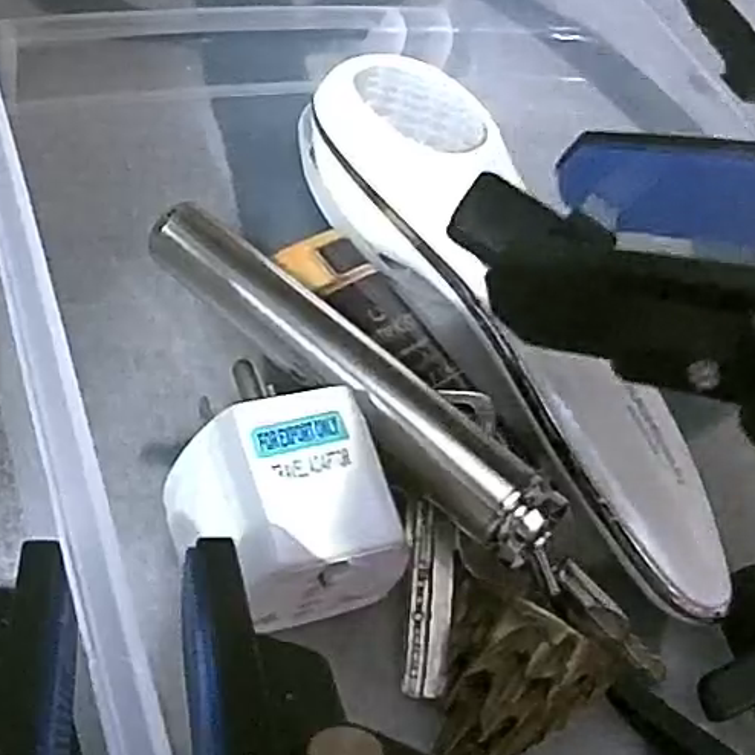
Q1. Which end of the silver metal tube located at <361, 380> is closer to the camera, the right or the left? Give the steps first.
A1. Ends: left <162, 215>; right <555, 548>
Axis, right to left (right, down, forward): [-0.71, -0.58, 0.40]
Result: Right.

